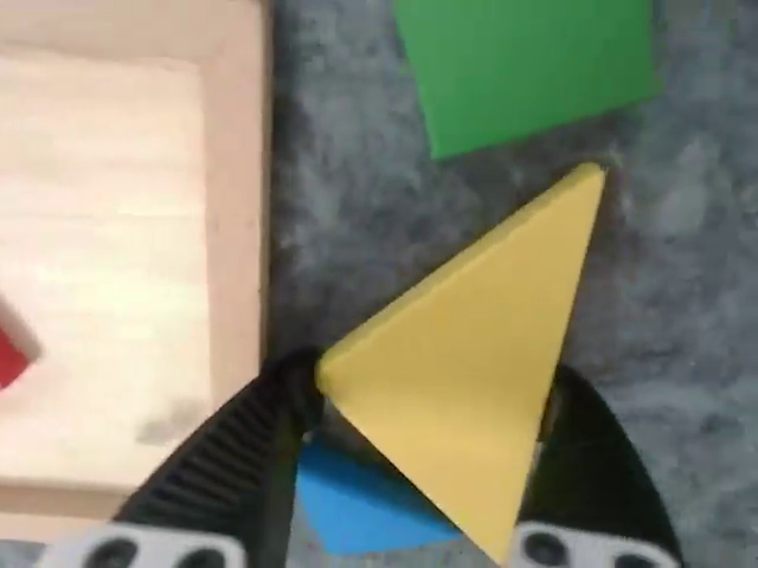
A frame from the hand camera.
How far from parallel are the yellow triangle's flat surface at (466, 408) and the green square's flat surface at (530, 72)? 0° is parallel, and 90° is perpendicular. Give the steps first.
Normal (right, down, forward): (-0.03, 0.38, -0.92)
Other normal: (0.00, 0.45, -0.89)
Result: 5°
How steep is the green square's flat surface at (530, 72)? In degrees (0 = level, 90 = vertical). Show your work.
Normal (right, down, forward): (0.00, 0.45, -0.89)
Up: (-0.04, 0.42, -0.90)
Result: 3°
